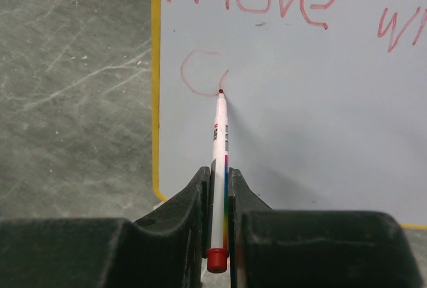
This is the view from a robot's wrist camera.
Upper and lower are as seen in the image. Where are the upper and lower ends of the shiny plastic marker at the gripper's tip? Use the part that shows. (222, 89) and (216, 272)
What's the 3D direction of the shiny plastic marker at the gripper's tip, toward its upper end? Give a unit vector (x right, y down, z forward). [0.04, -0.64, 0.77]
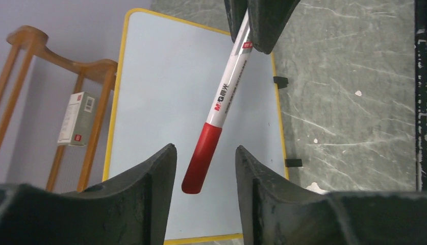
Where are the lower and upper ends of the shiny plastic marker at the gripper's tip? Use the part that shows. (189, 194) and (254, 13)
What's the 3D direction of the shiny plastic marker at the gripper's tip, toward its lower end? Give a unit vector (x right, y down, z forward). [-0.34, 0.94, 0.10]
